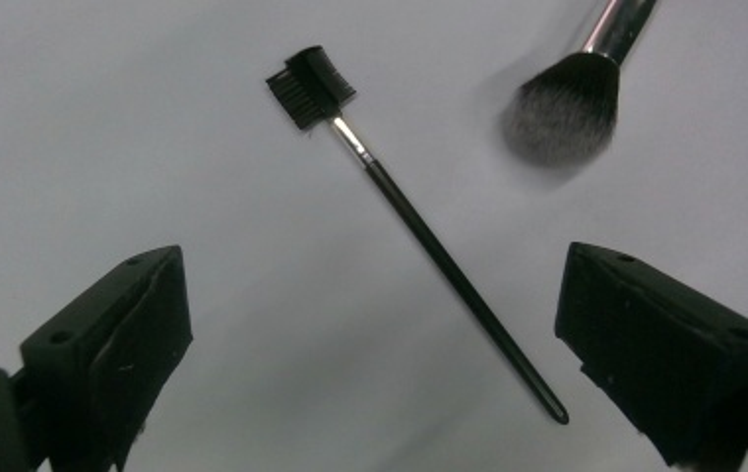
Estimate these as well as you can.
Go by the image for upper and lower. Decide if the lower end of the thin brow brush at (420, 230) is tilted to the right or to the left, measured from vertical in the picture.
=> Right
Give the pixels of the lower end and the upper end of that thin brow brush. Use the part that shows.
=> (567, 422) and (288, 59)
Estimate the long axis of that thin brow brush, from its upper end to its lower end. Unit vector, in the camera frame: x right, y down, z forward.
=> (0.60, 0.80, 0.02)
